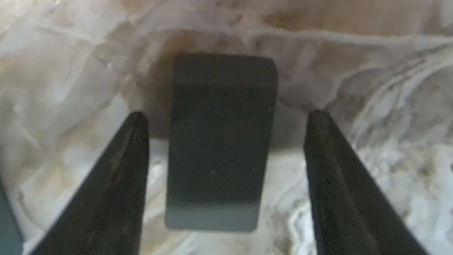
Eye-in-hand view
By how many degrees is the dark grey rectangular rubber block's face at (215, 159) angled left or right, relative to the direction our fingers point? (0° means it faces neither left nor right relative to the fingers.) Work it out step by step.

Normal (right, down, forward): x=0.04, y=0.70, z=-0.71
Fingers: x=0.01, y=-0.81, z=0.59
Result: 3° right

